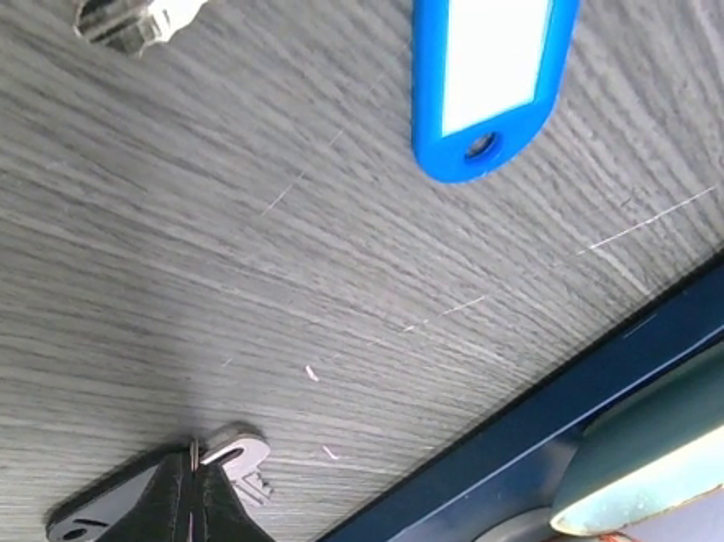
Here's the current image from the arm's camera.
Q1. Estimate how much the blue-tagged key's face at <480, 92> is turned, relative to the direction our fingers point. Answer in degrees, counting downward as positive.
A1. 8

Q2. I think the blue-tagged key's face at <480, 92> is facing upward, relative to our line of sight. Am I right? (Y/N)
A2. N

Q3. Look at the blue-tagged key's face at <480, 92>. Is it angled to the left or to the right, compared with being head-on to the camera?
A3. to the right

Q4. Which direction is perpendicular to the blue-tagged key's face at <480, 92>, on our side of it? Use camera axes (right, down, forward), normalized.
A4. (0.39, 0.73, -0.57)

